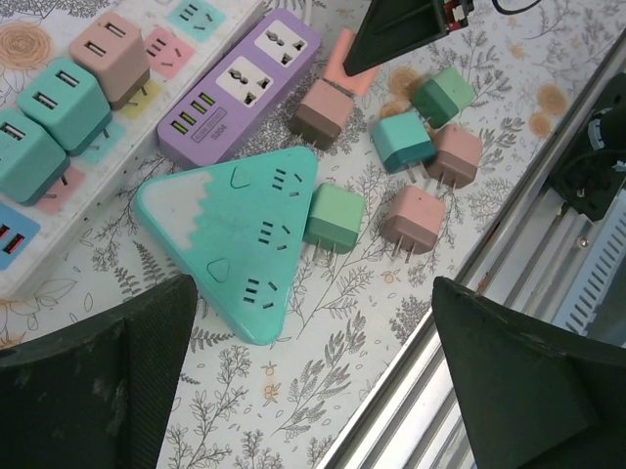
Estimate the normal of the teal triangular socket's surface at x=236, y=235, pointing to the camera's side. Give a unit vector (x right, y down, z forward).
x=0.44, y=-0.16, z=-0.88
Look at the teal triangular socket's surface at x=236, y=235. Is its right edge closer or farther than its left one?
farther
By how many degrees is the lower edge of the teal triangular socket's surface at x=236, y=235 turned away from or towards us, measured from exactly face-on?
10° towards
